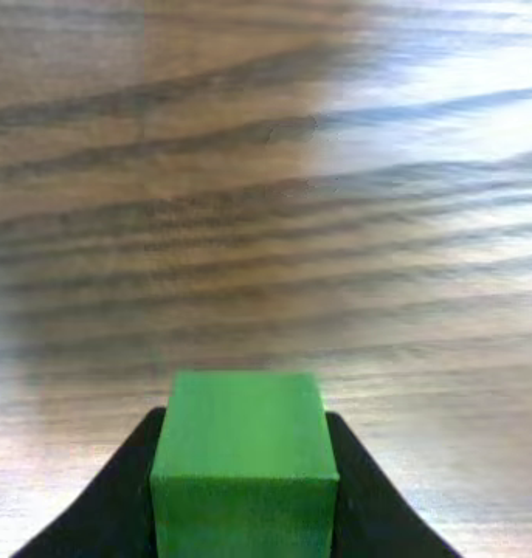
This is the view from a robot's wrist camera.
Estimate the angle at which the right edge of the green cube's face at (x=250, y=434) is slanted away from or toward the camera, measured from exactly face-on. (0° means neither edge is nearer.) away by 3 degrees
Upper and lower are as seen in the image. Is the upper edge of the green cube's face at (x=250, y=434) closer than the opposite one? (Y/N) N
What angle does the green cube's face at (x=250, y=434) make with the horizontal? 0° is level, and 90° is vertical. 83 degrees
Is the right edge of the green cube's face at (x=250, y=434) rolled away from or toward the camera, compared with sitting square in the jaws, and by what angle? away by 1 degree
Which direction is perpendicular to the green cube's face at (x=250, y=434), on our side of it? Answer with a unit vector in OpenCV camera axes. (0.05, -0.88, -0.47)
